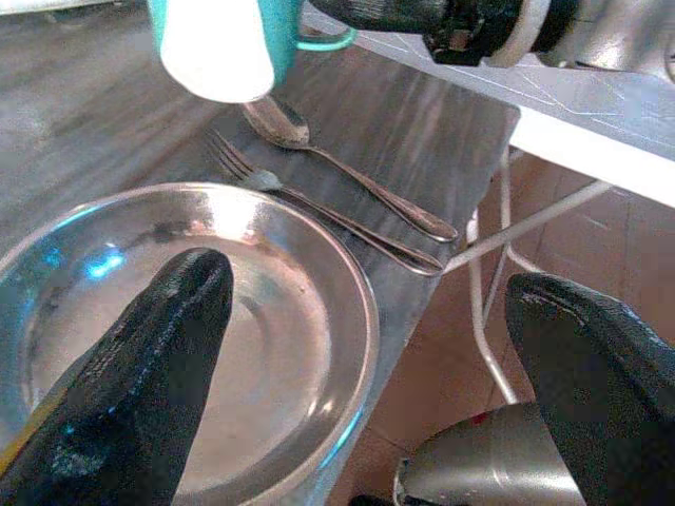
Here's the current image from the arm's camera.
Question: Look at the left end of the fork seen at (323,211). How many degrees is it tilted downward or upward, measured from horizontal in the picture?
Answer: up by 28°

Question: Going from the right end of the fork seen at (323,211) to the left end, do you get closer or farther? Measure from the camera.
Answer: farther

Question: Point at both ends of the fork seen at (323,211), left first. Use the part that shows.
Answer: (199,146) and (440,273)

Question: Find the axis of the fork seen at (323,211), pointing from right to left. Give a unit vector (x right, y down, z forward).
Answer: (-0.86, -0.47, 0.18)

